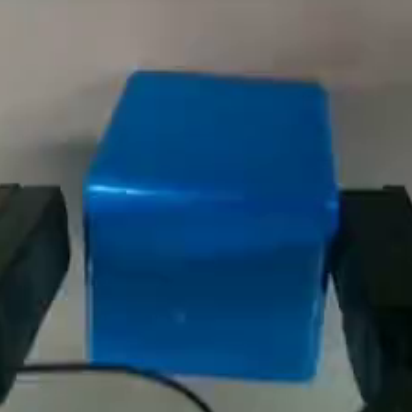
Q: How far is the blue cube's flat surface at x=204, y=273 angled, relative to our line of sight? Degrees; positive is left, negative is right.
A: 6
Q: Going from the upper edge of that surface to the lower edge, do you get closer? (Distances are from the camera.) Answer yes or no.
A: No
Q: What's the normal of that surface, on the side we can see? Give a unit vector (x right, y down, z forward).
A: (-0.08, 0.60, -0.79)
